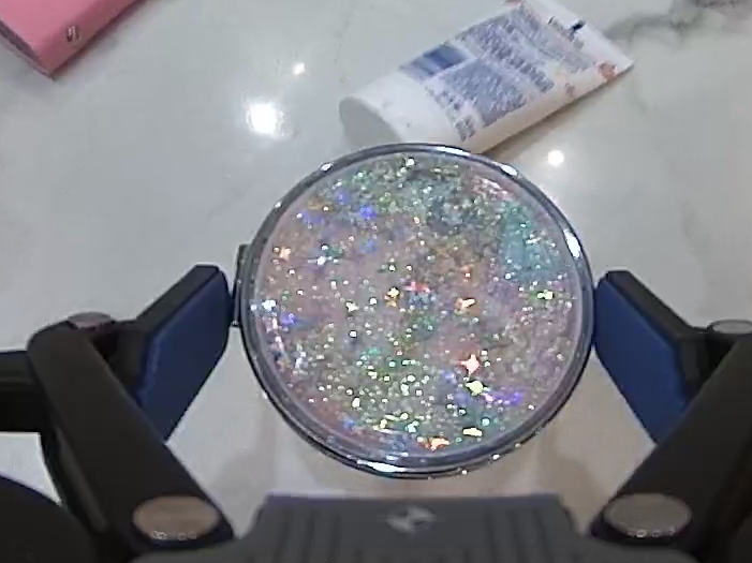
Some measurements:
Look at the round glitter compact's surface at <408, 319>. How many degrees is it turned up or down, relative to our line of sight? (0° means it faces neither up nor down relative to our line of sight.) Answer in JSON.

{"direction": "up", "degrees": 19}

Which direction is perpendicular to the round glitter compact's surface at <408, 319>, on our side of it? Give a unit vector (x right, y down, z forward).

(-0.02, -0.37, -0.93)

